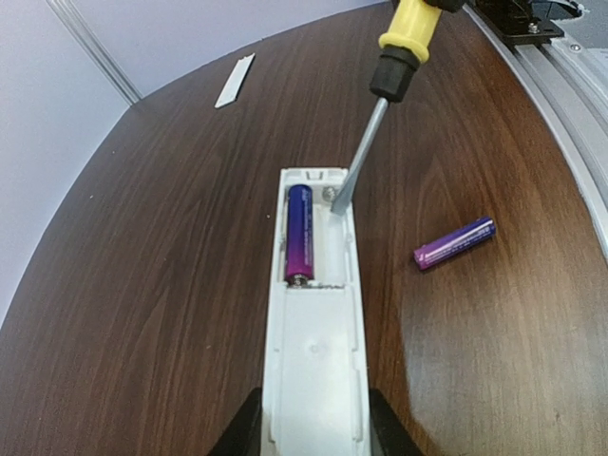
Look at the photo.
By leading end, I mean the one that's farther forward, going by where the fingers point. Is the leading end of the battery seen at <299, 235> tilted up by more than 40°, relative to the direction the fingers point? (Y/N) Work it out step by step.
Ends: upper <298, 184>; lower <300, 286>
Axis, lower to upper (right, down, forward): x=-0.02, y=-0.77, z=0.64
Fingers: x=0.03, y=-0.38, z=0.92
Result: N
